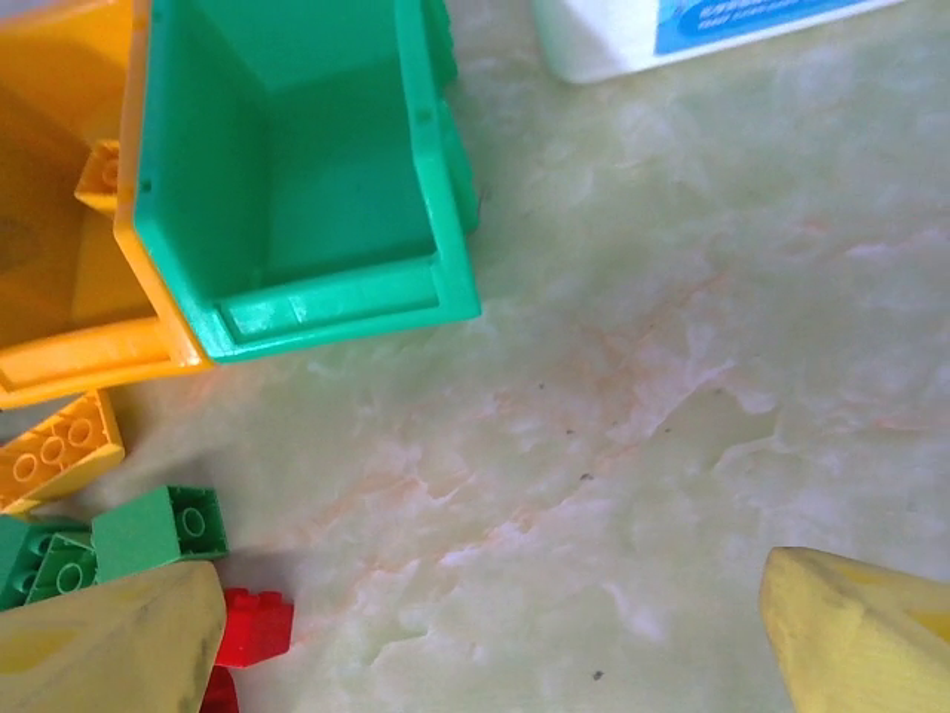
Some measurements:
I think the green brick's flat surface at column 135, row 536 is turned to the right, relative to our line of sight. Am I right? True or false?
false
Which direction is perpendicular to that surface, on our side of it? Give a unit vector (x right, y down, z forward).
x=-0.24, y=-0.27, z=-0.93
